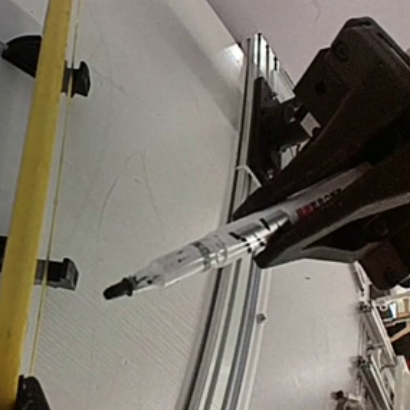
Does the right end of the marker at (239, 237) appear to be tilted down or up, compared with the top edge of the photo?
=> Up
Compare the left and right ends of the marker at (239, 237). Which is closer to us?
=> The left end
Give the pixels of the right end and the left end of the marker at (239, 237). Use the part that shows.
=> (368, 167) and (105, 297)
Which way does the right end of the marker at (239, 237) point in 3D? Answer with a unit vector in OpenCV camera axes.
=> (0.72, -0.28, 0.64)
